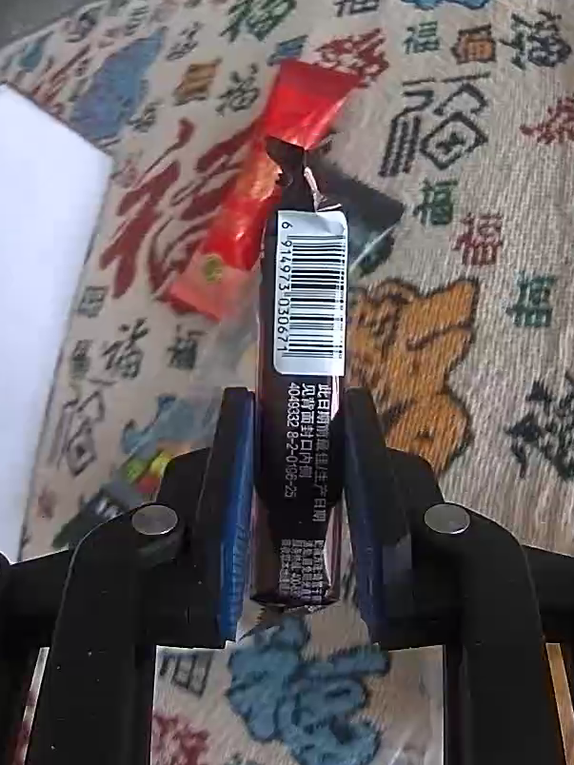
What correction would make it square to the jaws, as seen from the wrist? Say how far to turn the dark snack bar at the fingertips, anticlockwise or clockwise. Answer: Turn it anticlockwise by 2 degrees.
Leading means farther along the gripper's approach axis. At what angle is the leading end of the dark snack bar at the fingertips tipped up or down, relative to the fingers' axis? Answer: Up by 57 degrees.
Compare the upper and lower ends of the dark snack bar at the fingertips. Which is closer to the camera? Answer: Lower.
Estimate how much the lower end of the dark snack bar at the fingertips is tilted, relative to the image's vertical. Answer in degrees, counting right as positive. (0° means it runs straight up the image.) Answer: -1
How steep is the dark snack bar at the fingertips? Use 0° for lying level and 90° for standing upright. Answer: 6 degrees.
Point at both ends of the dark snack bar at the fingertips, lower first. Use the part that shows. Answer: column 294, row 609 and column 306, row 140
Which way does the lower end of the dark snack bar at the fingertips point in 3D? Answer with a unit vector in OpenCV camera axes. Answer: [-0.03, 0.99, -0.11]
